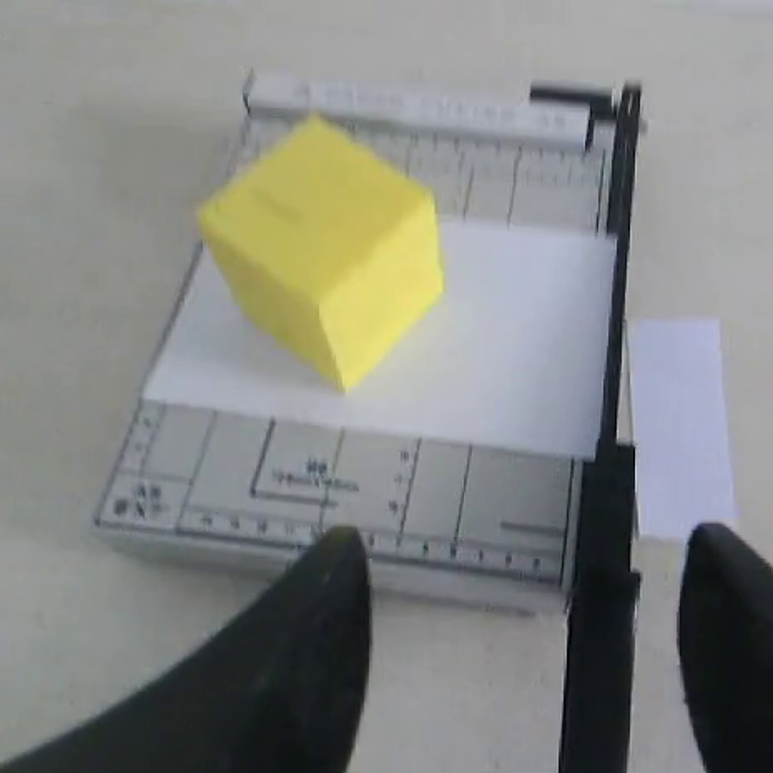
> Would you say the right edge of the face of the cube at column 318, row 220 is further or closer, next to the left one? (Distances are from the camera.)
Closer.
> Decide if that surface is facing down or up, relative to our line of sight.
Up.
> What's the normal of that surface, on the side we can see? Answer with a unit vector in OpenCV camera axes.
(-0.13, -0.47, -0.87)
